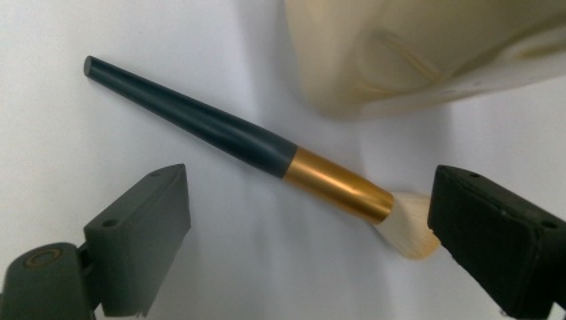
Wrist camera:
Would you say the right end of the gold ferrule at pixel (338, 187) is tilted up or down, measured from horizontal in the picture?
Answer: Down
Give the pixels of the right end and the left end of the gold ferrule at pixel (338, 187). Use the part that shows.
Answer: (389, 211) and (290, 164)
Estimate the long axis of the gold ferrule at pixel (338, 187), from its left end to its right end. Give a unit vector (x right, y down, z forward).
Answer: x=0.90, y=0.43, z=0.00
